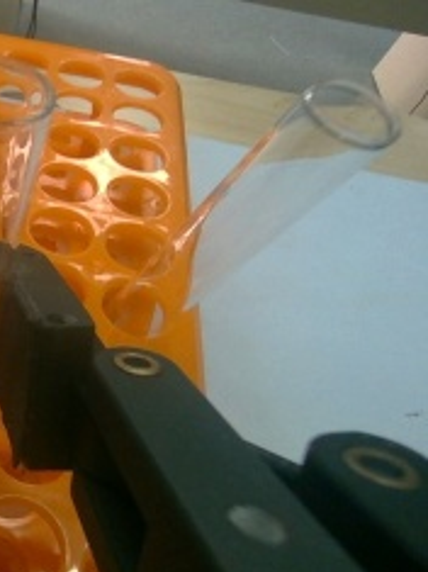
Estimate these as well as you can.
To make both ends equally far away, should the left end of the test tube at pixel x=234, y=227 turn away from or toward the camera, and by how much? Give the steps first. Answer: Ends: left x=127, y=334; right x=372, y=91
Axis, right to left (right, down, forward): [-0.44, 0.44, 0.79]
Result: Turn it toward the camera by 50 degrees
